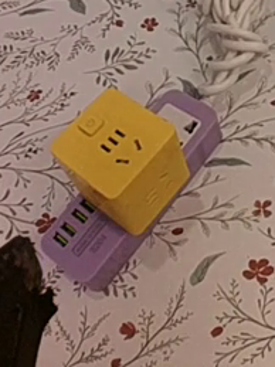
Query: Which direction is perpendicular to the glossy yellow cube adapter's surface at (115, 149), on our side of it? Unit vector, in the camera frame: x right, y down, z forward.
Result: x=-0.22, y=-0.43, z=-0.87
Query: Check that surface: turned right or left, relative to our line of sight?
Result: left
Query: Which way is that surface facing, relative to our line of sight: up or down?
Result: up
